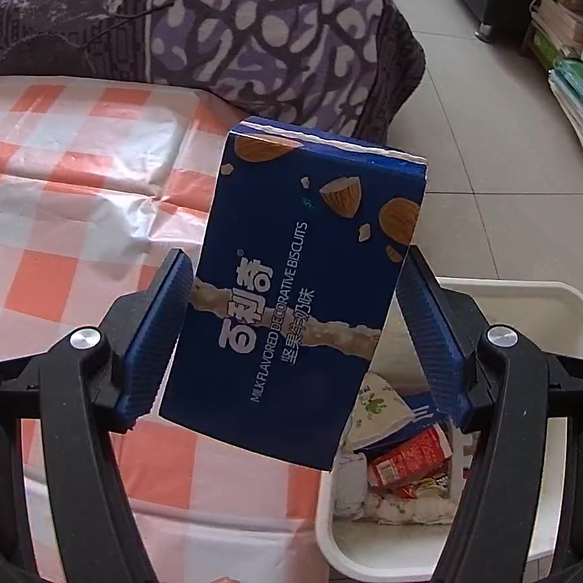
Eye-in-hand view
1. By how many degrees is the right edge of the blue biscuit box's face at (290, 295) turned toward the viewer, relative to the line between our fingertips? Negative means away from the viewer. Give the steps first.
Normal (right, down, forward): (-0.13, 0.22, -0.97)
Line between the fingertips: (1.00, 0.00, 0.01)
Result: 8
